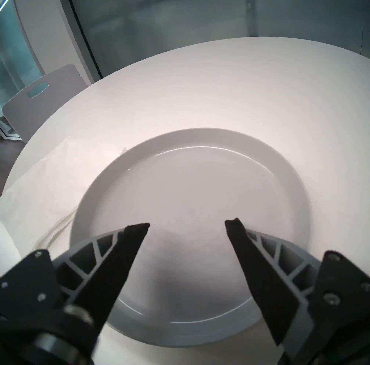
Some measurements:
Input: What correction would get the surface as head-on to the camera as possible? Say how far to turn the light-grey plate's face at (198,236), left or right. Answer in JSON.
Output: {"turn": "right", "degrees": 10}
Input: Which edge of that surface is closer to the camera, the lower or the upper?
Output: Lower
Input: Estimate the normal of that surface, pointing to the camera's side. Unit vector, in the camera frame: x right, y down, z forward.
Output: [-0.21, -0.64, -0.74]
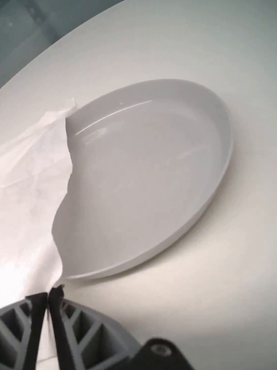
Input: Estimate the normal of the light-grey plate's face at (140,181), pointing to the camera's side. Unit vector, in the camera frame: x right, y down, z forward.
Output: [-0.37, -0.64, -0.67]
